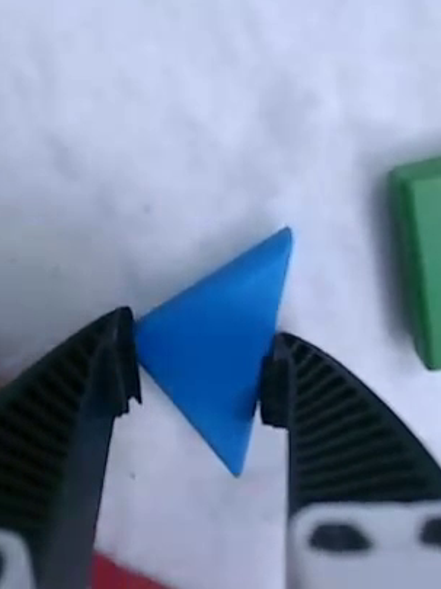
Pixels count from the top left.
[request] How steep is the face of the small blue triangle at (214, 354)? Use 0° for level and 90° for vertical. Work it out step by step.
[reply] Normal (right, down, forward): x=-0.05, y=0.45, z=-0.89
Up: x=0.00, y=0.46, z=-0.89
Result: 3 degrees
